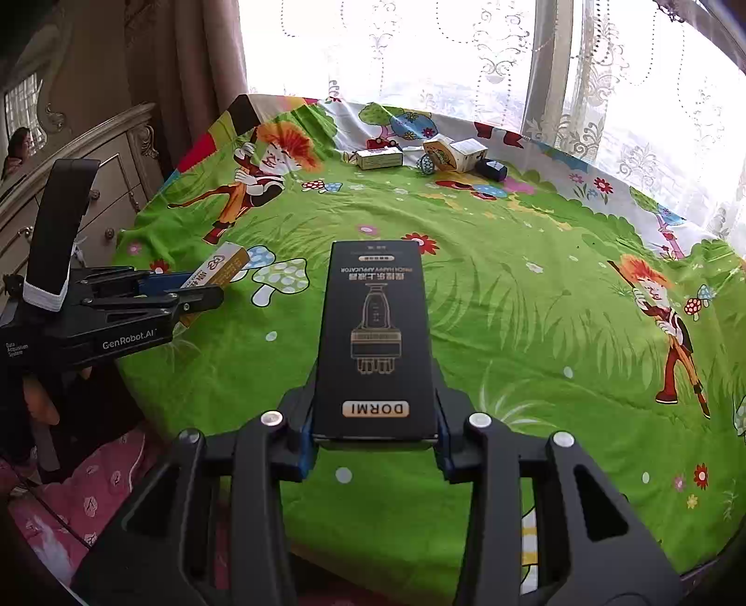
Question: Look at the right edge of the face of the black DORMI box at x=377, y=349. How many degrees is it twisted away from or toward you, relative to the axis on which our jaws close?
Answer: 2° toward

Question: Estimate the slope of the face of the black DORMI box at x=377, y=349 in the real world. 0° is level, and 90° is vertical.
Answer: 9°

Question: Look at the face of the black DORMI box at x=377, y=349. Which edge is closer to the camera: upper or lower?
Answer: lower

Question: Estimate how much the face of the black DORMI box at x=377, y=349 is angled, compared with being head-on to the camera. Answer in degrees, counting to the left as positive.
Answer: 2

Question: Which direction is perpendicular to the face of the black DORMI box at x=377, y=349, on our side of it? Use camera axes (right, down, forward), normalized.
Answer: (-0.04, -0.56, -0.83)

